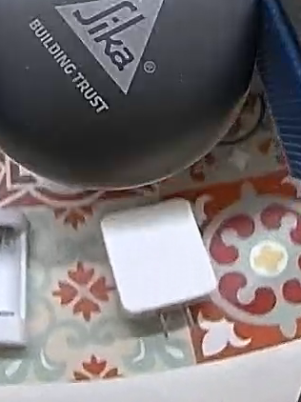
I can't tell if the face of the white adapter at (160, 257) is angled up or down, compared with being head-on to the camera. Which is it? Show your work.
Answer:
Normal (right, down, forward): [0.05, -0.34, -0.94]
Result: Up.
